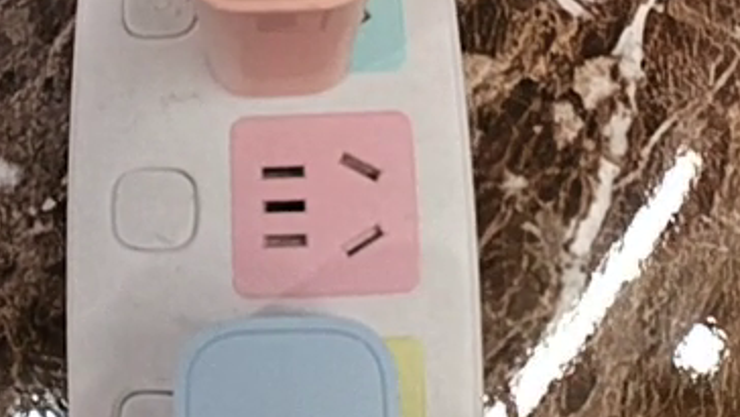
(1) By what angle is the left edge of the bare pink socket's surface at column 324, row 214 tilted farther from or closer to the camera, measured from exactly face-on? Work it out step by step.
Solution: Normal (right, down, forward): [0.10, -0.10, -0.99]
Result: Closer to the camera by 2 deg.
